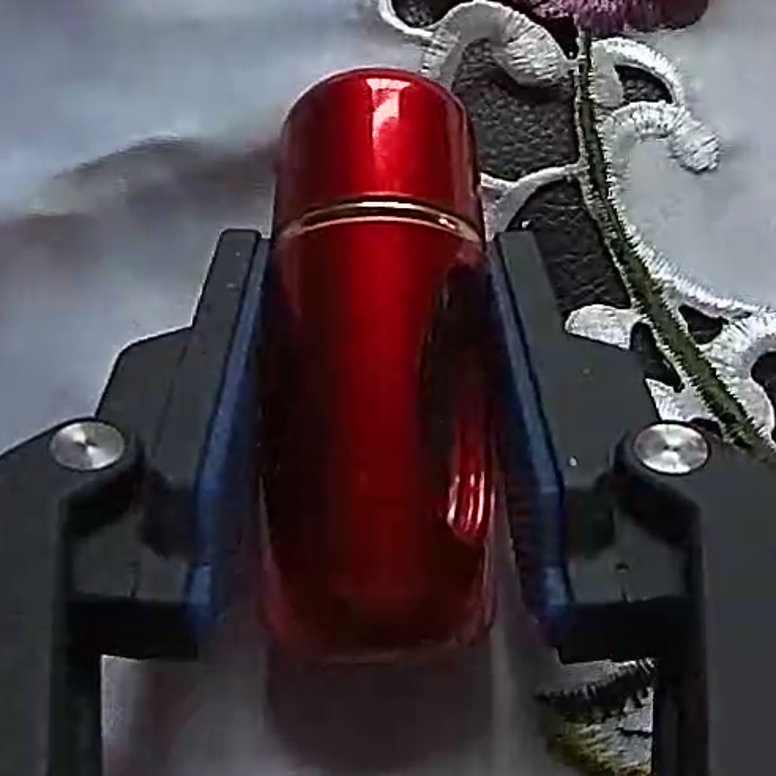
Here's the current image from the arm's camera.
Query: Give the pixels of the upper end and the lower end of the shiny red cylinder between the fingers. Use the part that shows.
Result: [374, 69] and [371, 661]
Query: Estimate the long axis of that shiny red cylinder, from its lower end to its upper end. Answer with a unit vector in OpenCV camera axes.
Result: (0.00, -0.94, 0.33)
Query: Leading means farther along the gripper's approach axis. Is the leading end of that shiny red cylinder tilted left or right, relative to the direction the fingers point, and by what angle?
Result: 1 degree right
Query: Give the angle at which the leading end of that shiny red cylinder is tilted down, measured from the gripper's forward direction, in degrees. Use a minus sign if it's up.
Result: -33
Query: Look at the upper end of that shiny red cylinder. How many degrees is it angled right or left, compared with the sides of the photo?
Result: 0 degrees
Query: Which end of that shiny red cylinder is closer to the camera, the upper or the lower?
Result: Lower
